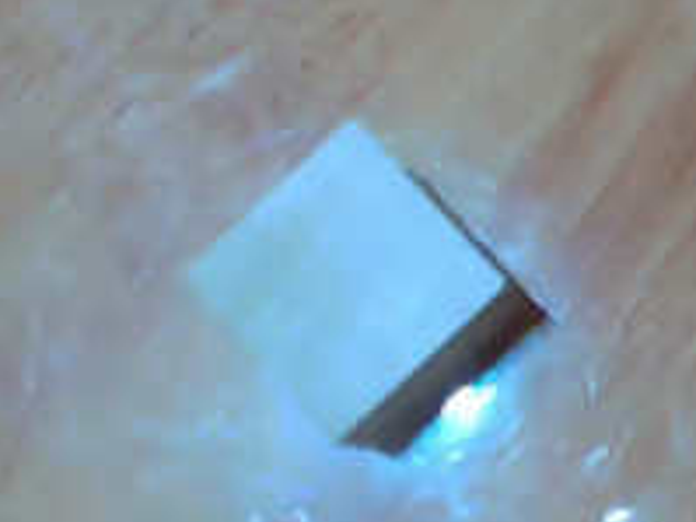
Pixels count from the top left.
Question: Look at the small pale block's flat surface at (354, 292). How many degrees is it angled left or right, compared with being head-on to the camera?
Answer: 11° left.

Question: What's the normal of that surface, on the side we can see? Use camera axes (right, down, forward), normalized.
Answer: [-0.19, -0.12, -0.98]

